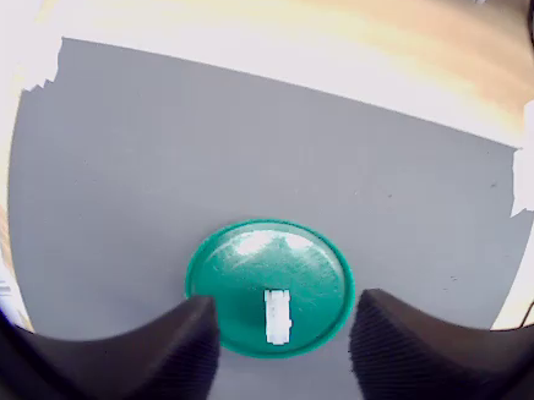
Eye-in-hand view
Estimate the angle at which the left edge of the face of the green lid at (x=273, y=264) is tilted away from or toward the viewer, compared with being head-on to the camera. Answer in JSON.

{"direction": "away", "degrees": 2}

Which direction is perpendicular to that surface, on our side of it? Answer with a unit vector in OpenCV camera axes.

x=-0.05, y=0.03, z=-1.00

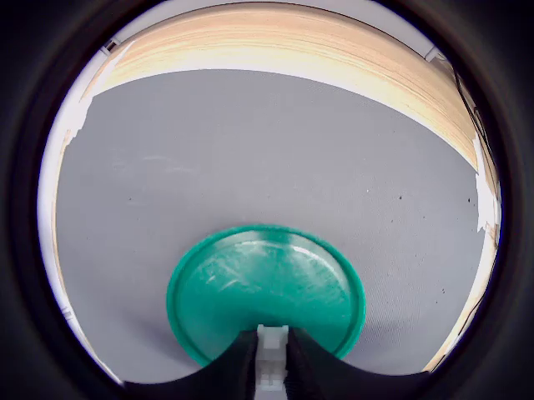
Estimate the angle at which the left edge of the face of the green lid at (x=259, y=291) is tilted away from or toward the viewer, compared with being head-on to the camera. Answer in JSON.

{"direction": "away", "degrees": 6}

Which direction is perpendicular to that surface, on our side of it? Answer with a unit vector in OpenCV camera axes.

x=-0.06, y=-0.05, z=-1.00

